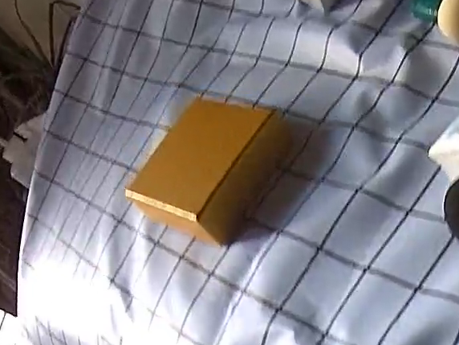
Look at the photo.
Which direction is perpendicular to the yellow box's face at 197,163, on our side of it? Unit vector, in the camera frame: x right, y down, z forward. x=-0.51, y=-0.58, z=-0.64
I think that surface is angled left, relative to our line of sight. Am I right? yes
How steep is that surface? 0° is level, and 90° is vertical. 10 degrees
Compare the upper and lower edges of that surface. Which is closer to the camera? the lower edge
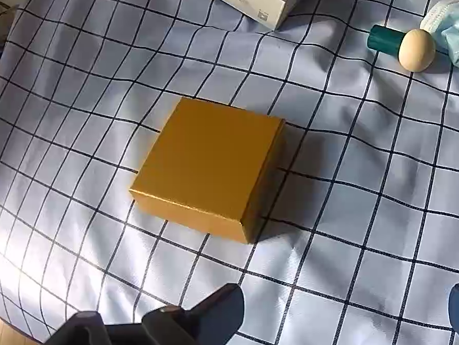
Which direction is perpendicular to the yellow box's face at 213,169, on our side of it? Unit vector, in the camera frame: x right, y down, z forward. x=-0.15, y=-0.51, z=-0.85
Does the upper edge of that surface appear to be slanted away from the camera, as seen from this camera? yes
